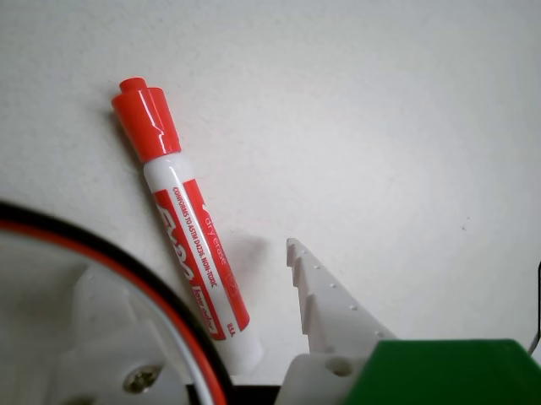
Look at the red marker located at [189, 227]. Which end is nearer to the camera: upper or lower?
Upper

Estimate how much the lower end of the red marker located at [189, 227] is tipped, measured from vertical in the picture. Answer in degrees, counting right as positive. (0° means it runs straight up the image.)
21

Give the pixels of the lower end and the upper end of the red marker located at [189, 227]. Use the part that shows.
[246, 373] and [130, 78]

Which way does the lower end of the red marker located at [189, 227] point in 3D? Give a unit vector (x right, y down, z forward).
(0.33, 0.94, 0.13)

